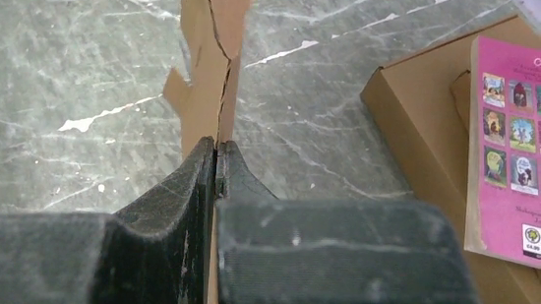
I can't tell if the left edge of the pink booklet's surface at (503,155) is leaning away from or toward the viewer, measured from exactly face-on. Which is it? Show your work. Normal (right, down, forward): x=0.12, y=-0.28, z=-0.95
Result: toward
